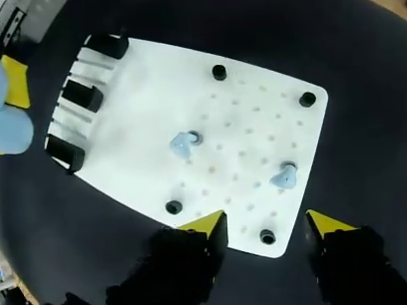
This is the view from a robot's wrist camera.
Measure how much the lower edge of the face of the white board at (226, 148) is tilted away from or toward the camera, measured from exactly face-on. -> 6° toward
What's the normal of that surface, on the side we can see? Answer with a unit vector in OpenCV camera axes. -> (-0.19, -0.08, -0.98)
